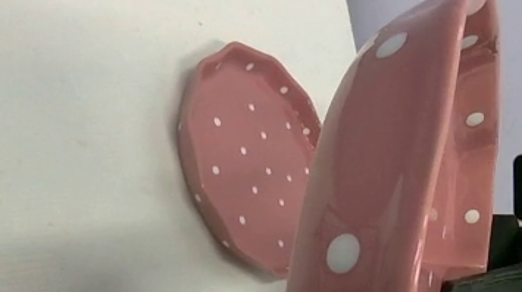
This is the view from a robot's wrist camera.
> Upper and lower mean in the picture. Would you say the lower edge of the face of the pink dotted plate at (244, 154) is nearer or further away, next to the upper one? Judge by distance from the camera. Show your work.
Normal (right, down, forward): [0.73, -0.23, -0.64]
Result: Nearer.
